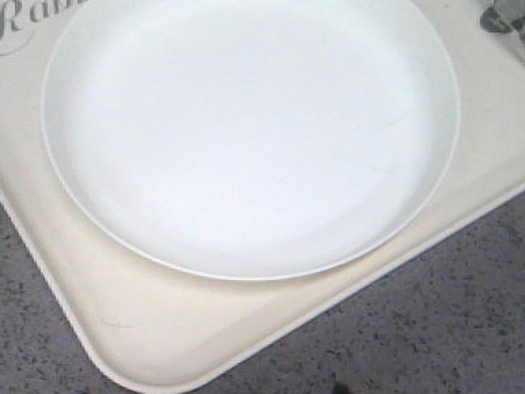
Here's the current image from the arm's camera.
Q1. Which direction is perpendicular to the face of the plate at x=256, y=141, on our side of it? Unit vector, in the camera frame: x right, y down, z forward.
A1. [0.04, -0.52, -0.85]

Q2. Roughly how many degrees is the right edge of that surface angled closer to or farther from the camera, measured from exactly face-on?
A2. farther from the camera by 2°

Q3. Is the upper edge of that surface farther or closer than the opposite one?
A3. farther

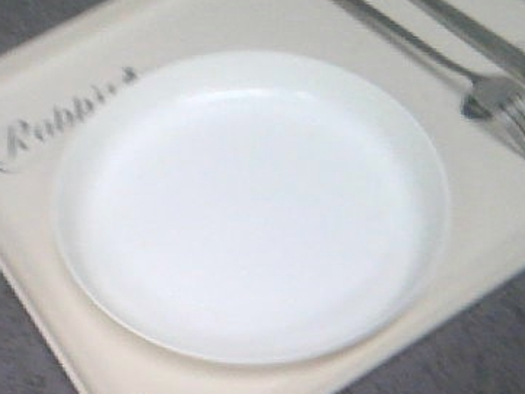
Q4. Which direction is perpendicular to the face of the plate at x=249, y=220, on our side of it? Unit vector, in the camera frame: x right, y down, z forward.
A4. [0.03, -0.64, -0.77]

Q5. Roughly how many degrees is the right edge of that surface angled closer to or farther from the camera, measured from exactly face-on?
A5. farther from the camera by 1°

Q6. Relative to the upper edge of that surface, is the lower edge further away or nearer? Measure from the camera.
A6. nearer

